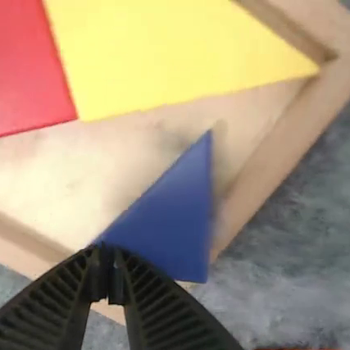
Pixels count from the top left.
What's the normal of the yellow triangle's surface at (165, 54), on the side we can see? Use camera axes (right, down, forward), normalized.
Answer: [0.12, 0.36, -0.93]
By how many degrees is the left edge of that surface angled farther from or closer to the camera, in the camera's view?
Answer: closer by 6°
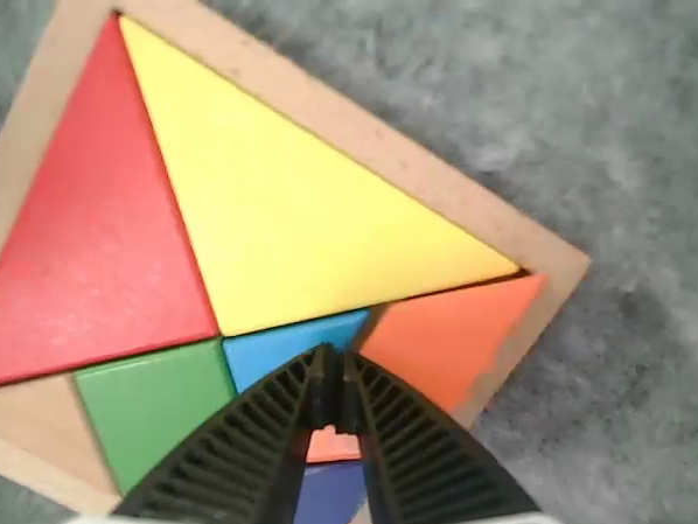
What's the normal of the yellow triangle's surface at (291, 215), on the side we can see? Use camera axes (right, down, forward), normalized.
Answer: [-0.05, 0.27, -0.96]
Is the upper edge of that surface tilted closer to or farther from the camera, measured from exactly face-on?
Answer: closer
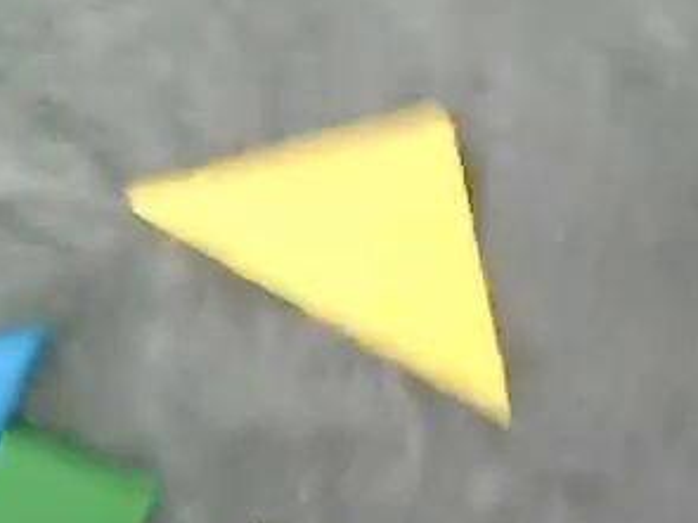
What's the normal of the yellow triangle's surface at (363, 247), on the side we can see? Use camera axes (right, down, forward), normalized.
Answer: [0.16, 0.22, -0.96]
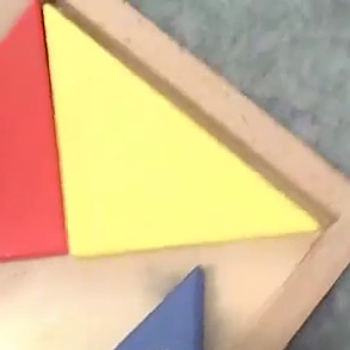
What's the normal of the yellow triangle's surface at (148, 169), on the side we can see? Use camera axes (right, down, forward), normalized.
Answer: [0.01, -0.21, -0.98]
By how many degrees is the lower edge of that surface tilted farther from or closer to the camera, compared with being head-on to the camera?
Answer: closer by 13°
